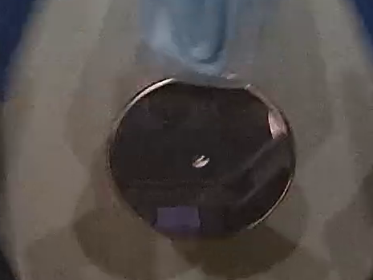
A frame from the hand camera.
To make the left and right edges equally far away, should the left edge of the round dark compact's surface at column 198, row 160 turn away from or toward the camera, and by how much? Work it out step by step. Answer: Normal (right, down, forward): [0.05, 0.08, -1.00]
Result: turn it 4° away from the camera
